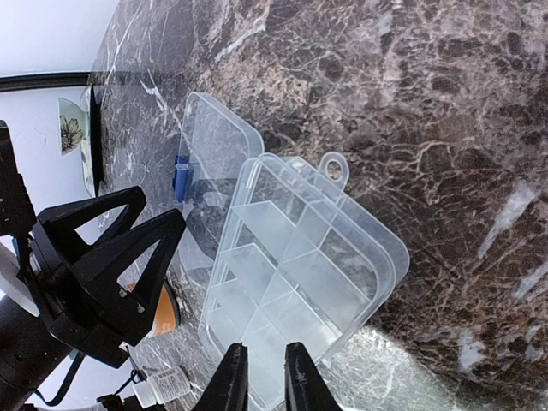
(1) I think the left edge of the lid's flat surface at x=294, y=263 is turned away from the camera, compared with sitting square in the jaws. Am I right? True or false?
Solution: True
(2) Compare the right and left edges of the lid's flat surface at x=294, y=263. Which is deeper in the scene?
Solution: Left
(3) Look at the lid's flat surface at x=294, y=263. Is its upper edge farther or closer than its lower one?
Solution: Closer
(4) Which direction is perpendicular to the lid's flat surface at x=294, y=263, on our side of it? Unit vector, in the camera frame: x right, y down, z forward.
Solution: x=-0.74, y=0.15, z=-0.66
